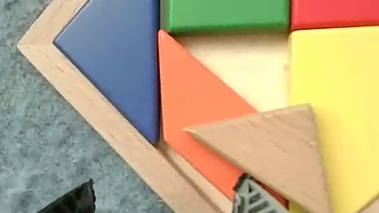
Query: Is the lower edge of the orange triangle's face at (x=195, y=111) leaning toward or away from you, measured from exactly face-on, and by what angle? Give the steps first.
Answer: Normal (right, down, forward): [-0.06, -0.02, -1.00]
Result: 0 deg
